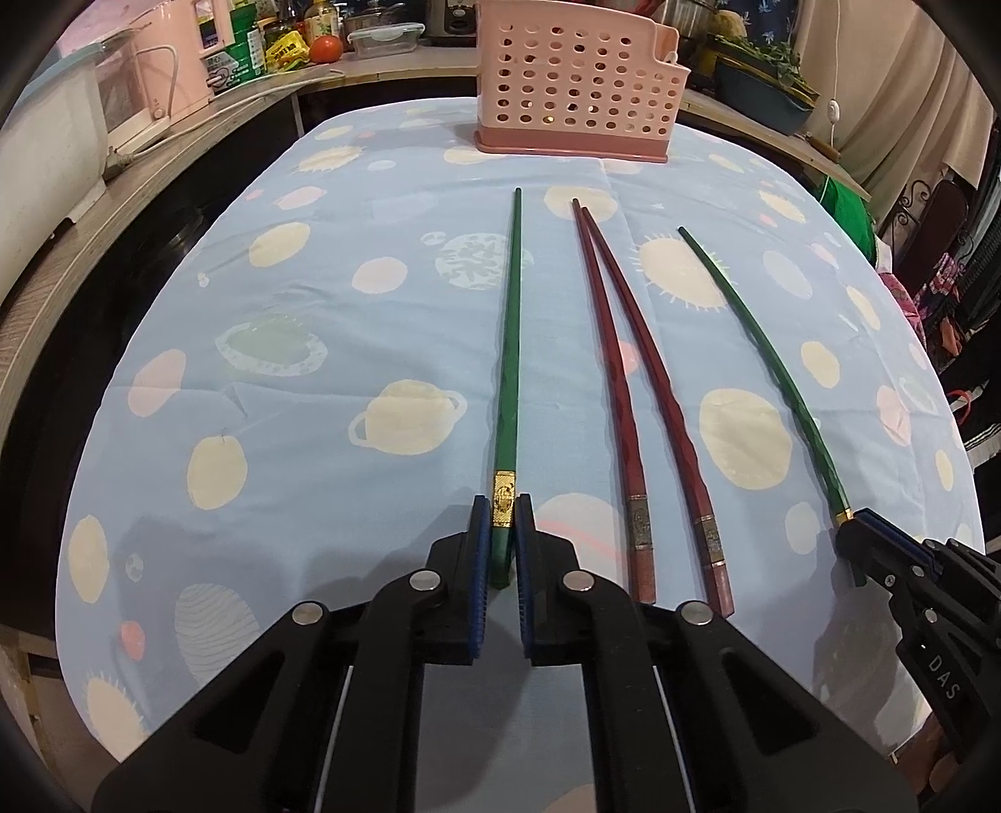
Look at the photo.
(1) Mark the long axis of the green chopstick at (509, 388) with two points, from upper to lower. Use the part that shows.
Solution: (517, 187) and (499, 588)
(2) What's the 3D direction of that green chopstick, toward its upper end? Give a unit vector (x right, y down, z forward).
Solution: [0.05, -0.85, 0.52]
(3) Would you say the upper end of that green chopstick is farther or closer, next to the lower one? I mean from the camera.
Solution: Farther.
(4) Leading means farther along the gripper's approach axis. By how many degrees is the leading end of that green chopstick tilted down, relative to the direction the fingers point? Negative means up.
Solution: -43
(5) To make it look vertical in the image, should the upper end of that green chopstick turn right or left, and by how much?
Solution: Turn it 3 degrees left.
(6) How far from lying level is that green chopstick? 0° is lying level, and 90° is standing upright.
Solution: 1 degree.
